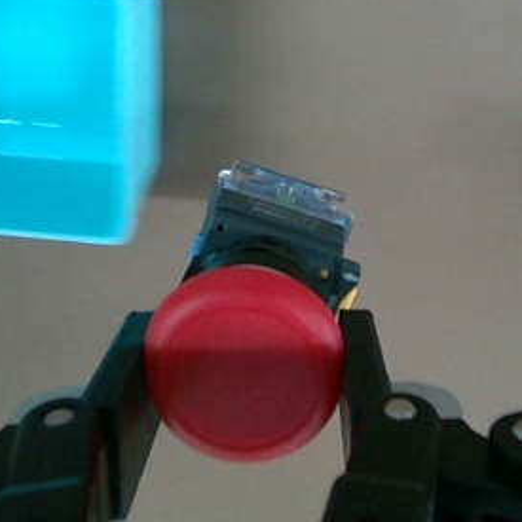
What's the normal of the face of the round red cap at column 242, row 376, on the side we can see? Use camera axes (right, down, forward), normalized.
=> [-0.10, 0.37, -0.92]
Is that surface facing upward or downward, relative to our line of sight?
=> down
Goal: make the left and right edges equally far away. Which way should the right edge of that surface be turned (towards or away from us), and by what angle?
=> turn it 8 degrees away from us
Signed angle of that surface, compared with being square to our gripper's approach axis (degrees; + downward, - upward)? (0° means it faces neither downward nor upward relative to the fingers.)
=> 3
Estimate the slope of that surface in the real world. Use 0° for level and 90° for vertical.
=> 5 degrees
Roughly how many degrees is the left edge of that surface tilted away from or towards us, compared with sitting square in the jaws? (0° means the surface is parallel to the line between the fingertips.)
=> 3 degrees away
